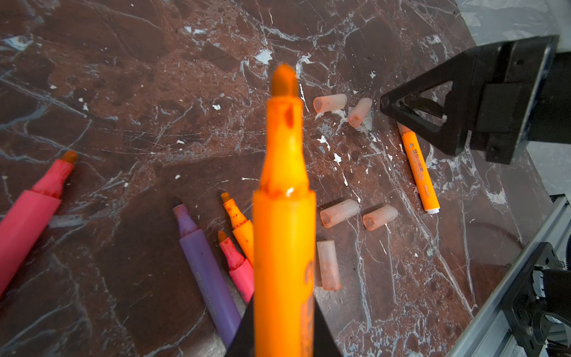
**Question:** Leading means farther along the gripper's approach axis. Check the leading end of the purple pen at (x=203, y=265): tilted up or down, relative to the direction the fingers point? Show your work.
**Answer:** Ends: upper (x=174, y=198); lower (x=235, y=340)
Axis, lower to upper (right, down, forward): (-0.46, -0.88, 0.09)
Fingers: (-0.02, -0.45, 0.89)
Result: Up.

